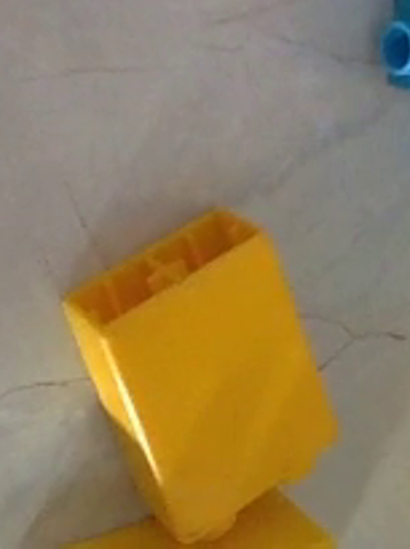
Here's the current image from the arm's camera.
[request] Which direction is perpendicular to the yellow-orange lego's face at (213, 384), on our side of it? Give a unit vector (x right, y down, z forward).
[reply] [0.50, 0.29, -0.81]
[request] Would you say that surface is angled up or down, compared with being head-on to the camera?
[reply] Down
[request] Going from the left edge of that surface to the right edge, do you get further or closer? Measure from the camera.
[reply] Further
